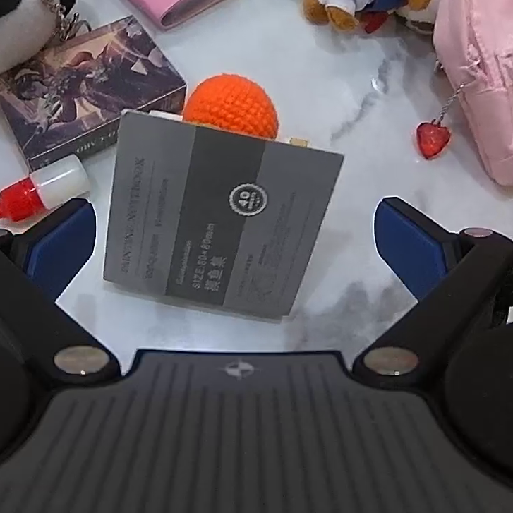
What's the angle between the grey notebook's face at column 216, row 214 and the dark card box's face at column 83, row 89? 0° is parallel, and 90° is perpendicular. 55 degrees
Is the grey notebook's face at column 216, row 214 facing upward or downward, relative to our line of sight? Down
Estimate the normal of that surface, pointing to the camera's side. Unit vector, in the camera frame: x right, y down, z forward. x=0.00, y=0.58, z=-0.81
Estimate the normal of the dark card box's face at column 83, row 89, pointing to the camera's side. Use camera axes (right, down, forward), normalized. x=0.19, y=-0.32, z=-0.93
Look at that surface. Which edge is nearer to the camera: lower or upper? Lower
